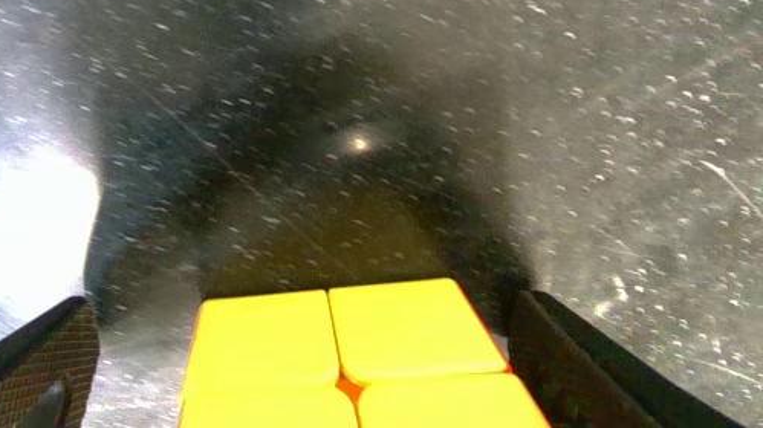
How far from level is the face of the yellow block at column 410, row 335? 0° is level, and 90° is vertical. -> 86 degrees.
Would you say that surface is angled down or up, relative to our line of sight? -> Up.
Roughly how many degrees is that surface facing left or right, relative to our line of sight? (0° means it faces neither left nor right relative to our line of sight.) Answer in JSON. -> {"direction": "right", "degrees": 3}
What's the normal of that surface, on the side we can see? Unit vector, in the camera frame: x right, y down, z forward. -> (0.00, -0.87, -0.49)
